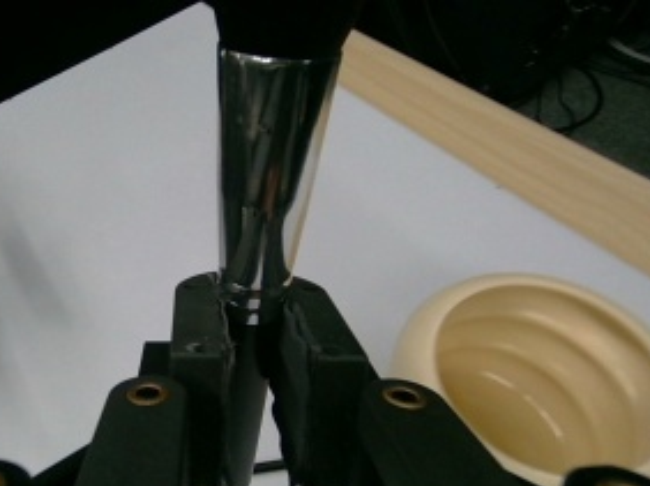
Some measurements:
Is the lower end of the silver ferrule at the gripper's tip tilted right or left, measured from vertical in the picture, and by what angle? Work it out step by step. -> Ends: lower 248,323; upper 281,53
Result: Left by 7°.
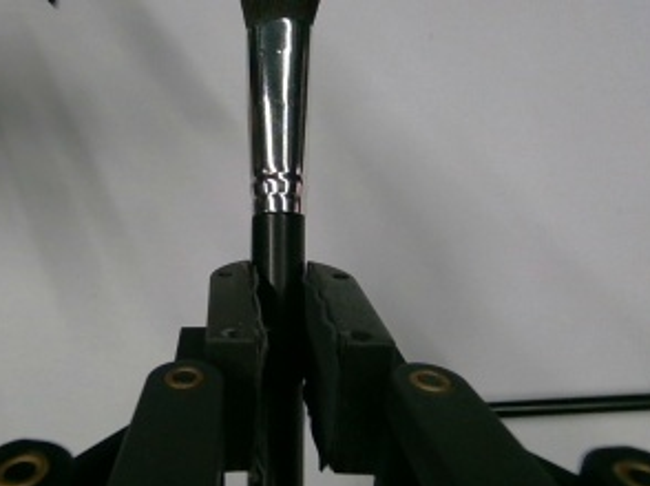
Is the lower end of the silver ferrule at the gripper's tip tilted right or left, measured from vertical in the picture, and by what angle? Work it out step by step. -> Ends: lower 276,213; upper 278,19
Result: 0°.
